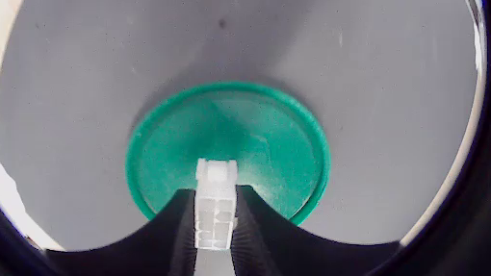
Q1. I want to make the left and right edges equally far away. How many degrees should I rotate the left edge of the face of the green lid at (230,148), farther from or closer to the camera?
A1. Turn it 2° farther from the camera

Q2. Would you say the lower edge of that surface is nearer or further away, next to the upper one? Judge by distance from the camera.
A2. Further away

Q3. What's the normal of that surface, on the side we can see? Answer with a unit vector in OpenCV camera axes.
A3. x=0.08, y=0.25, z=-0.97

